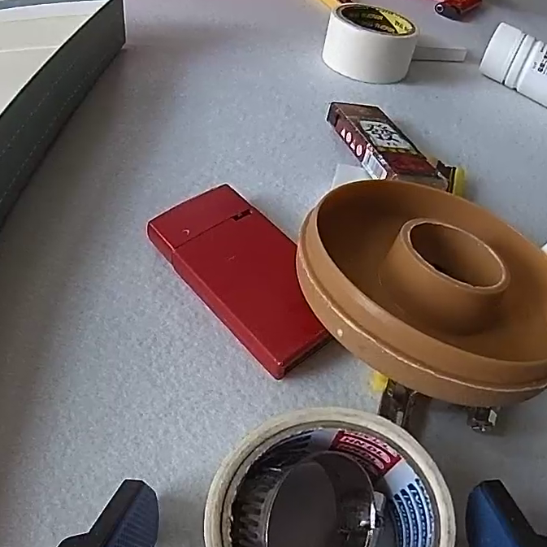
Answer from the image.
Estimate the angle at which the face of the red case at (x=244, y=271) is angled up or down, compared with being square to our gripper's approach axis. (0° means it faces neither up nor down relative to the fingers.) Up by 44°.
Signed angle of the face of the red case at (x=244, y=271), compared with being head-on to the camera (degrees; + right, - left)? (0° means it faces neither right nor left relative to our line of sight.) 4
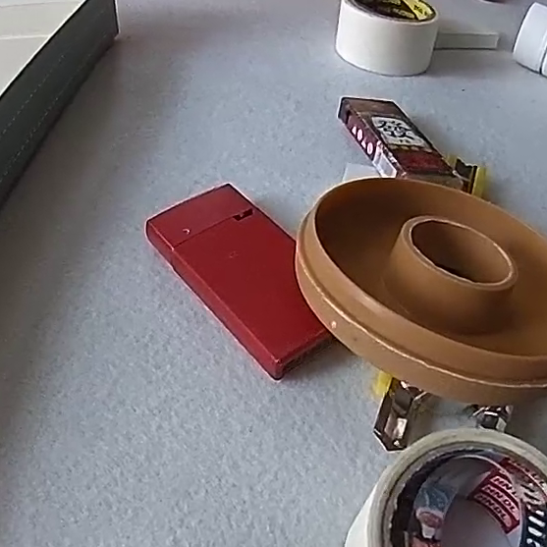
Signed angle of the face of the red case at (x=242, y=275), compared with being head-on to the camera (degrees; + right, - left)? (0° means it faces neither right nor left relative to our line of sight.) 2
